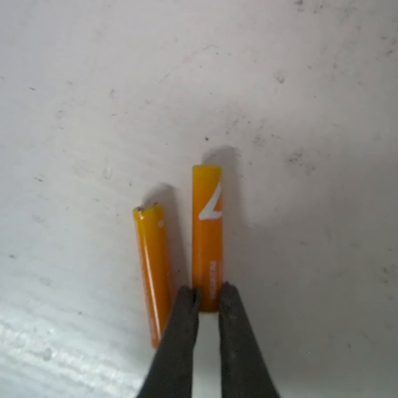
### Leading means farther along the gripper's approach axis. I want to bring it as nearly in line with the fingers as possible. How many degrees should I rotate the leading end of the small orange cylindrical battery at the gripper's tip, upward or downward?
turn it 60° down

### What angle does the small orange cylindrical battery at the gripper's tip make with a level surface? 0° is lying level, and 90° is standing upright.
2°

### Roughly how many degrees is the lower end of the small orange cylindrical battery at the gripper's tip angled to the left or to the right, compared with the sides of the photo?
0°

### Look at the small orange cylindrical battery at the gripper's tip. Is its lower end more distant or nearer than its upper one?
more distant

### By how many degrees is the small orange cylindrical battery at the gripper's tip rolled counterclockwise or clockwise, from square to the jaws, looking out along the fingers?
0°

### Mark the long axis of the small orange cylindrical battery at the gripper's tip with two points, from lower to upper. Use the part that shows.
<208, 312> and <207, 165>

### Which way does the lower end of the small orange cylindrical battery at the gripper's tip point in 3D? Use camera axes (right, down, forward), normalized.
[0.00, 0.99, 0.14]

